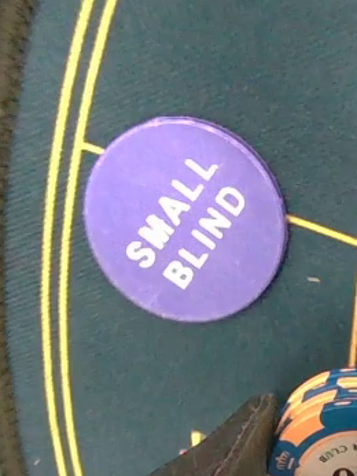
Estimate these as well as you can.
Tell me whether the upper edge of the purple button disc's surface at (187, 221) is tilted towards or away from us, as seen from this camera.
towards

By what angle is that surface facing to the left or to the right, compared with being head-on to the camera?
18° left

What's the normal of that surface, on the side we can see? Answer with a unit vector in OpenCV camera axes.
(-0.32, 0.20, -0.93)

